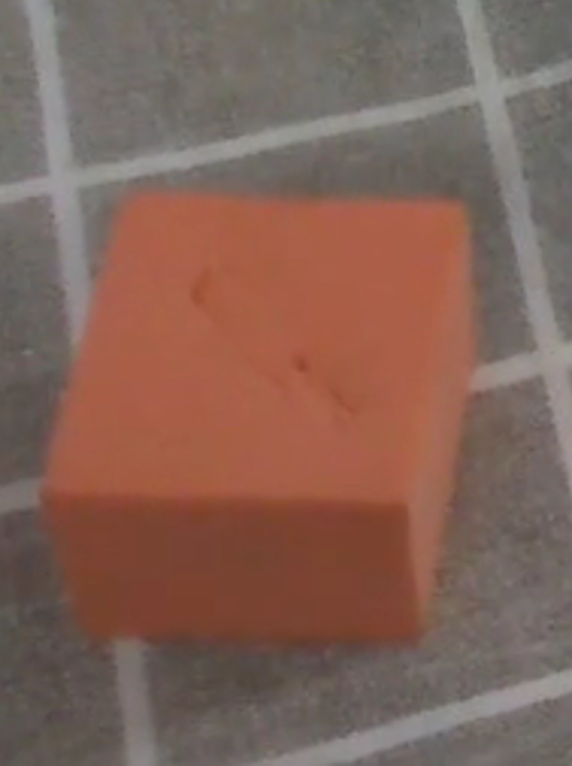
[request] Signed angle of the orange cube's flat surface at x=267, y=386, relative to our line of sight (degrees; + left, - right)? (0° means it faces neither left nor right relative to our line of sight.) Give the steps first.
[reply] Normal (right, down, forward): x=-0.07, y=-0.46, z=-0.88
Result: 5
